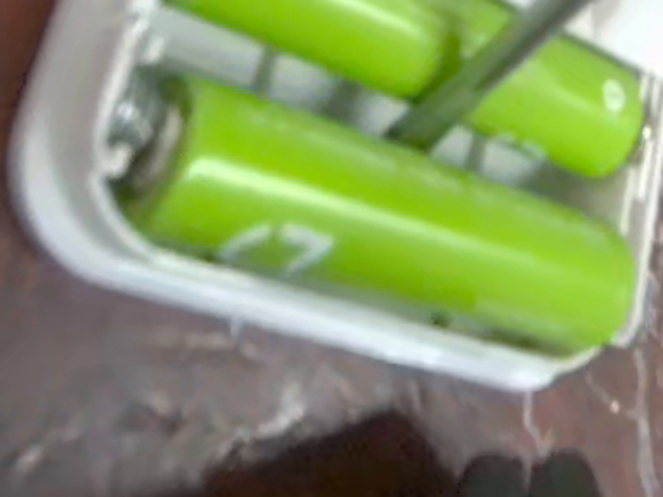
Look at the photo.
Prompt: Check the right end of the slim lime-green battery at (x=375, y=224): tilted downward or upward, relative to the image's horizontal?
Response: Down

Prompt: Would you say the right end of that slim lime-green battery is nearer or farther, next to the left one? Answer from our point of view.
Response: Farther

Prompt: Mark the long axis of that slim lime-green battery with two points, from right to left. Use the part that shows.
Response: (x=632, y=310) and (x=113, y=137)

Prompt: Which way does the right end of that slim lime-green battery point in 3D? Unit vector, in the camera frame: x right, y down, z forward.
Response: x=0.82, y=0.25, z=0.51

